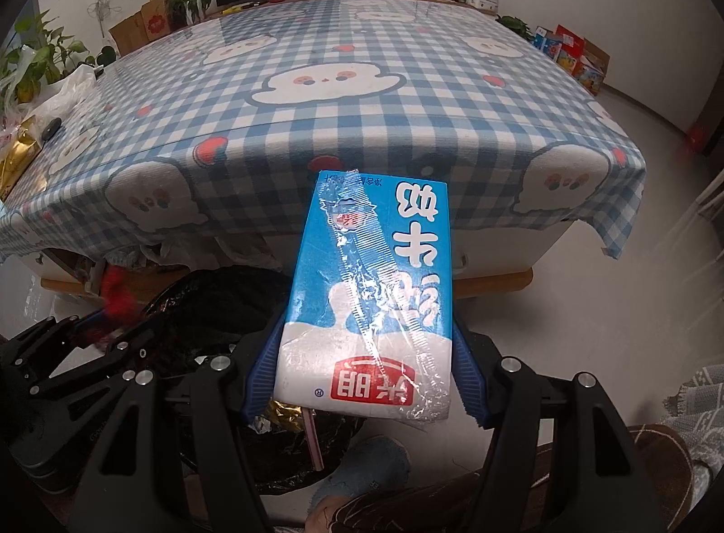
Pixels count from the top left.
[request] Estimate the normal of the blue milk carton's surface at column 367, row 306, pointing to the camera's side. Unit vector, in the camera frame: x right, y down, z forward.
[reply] x=0.00, y=-0.40, z=-0.91
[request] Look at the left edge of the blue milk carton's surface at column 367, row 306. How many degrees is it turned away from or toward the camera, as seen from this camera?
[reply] Toward the camera by 1 degree
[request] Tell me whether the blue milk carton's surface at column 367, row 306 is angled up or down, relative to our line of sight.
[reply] Up
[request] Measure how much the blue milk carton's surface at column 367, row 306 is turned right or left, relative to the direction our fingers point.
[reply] Right by 1 degree
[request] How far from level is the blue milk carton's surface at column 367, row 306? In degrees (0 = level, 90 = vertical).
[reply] 3 degrees
